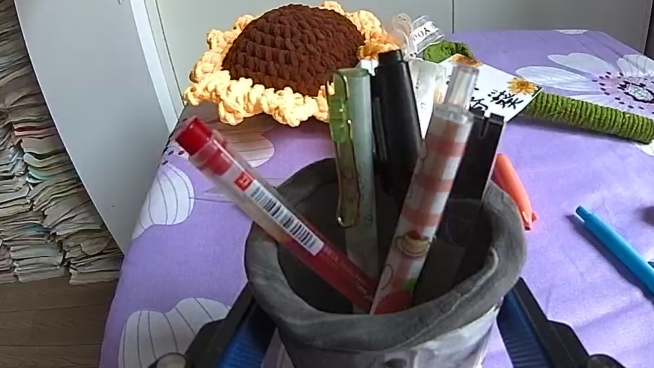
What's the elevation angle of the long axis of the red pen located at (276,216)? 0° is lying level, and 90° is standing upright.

60°

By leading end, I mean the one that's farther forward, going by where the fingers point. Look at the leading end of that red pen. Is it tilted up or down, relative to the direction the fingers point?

down

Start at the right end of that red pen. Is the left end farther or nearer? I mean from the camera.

nearer

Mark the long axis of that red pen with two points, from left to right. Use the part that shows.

(184,124) and (373,302)

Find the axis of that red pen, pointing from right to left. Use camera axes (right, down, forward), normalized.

[-0.61, -0.66, -0.43]

